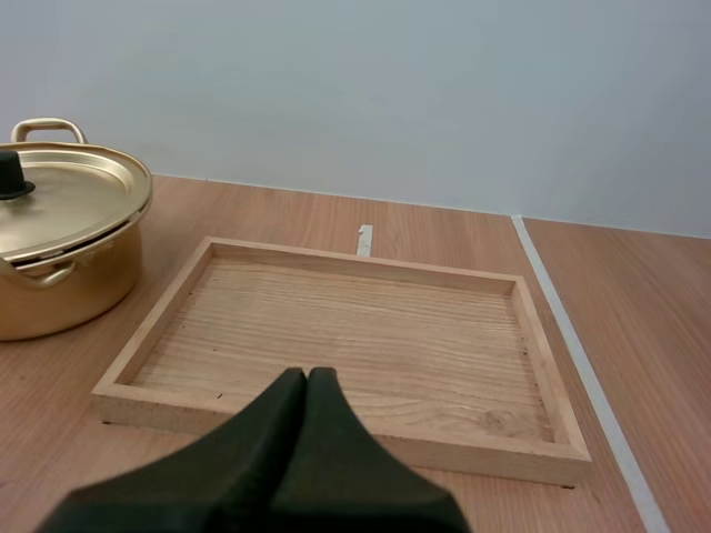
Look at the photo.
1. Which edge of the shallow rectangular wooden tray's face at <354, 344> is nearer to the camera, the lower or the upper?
the lower edge
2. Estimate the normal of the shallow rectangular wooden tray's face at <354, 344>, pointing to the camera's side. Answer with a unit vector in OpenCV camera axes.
x=0.08, y=-0.80, z=-0.59
